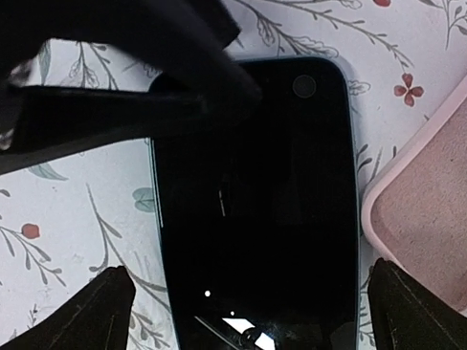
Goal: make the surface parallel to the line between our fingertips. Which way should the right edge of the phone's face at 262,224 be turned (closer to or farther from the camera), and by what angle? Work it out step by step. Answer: Normal (right, down, forward): (-0.09, 0.12, -0.99)
Line between the fingertips: (1.00, -0.02, -0.04)
Result: Turn it farther from the camera by 3 deg.
